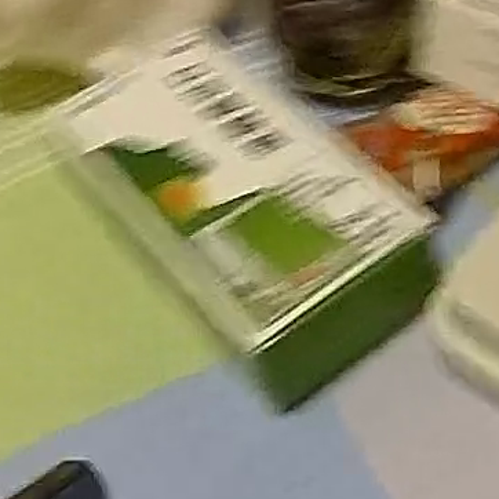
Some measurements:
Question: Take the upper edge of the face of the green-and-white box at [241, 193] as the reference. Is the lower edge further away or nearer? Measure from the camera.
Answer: Nearer

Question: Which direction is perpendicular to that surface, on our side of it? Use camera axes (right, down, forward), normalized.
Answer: (-0.21, -0.61, -0.76)

